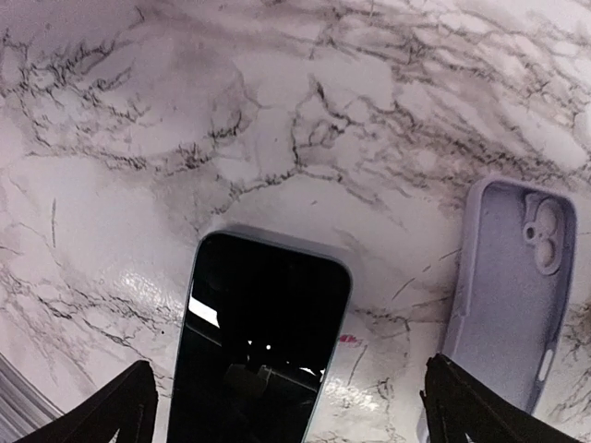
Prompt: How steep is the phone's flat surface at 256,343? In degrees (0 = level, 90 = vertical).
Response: 2 deg

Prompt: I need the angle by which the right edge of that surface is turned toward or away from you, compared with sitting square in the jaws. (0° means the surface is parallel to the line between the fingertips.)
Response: 4 deg toward me

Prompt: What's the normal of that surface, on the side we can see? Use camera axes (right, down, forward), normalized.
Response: x=-0.05, y=0.00, z=-1.00

